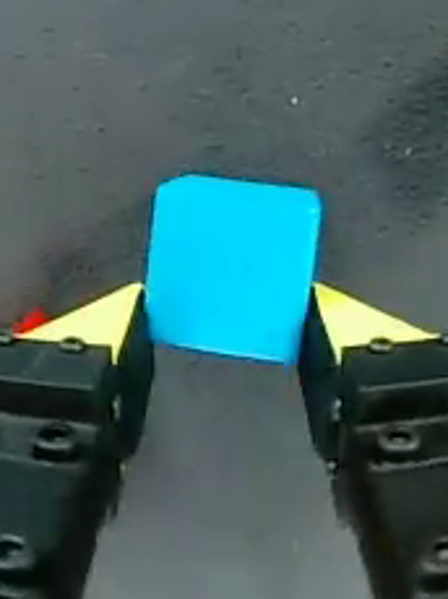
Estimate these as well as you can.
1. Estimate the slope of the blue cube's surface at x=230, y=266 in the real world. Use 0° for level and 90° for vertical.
6 degrees
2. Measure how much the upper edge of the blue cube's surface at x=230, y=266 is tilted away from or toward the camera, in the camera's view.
11 degrees toward
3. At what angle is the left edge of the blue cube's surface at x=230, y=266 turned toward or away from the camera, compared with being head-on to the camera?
2 degrees away
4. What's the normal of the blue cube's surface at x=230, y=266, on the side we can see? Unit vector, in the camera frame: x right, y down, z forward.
x=-0.05, y=0.24, z=-0.97
